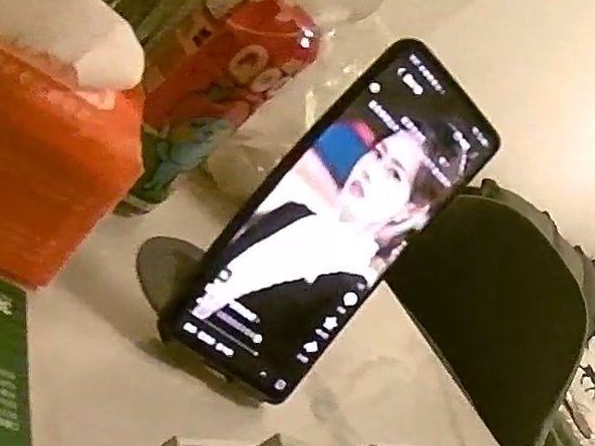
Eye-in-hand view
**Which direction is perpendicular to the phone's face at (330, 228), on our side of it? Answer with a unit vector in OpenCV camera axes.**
x=0.39, y=0.24, z=-0.89

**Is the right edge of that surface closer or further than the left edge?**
further

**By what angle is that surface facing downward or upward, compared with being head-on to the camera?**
downward by 16°

